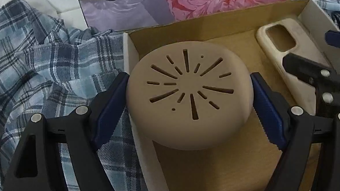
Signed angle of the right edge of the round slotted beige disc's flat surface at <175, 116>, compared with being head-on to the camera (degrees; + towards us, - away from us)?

4

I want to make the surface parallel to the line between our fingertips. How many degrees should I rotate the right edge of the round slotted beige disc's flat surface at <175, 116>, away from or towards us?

Turn it 1° away from us

